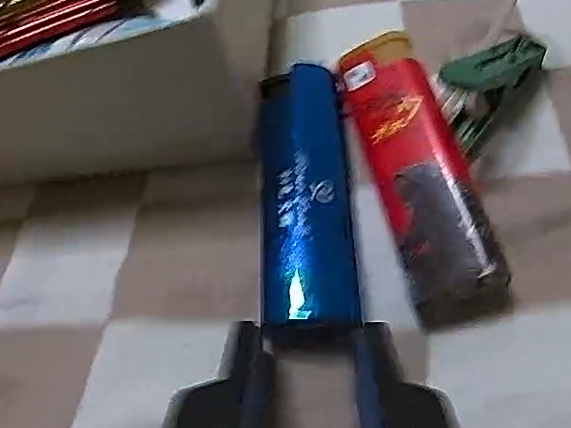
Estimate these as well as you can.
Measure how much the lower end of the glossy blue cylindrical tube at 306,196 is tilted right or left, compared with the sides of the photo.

right by 4°

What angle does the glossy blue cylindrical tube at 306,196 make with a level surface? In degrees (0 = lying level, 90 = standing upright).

2°

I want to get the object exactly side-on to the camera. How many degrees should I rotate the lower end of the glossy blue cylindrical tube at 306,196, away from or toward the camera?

turn it away from the camera by 36°

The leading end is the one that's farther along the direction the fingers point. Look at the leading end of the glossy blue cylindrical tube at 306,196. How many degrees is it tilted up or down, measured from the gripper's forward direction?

up by 41°

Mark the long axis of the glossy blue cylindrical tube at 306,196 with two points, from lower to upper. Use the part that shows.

316,330 and 296,62

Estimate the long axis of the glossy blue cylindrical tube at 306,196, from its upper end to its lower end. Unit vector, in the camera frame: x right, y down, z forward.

[0.04, 0.84, -0.54]

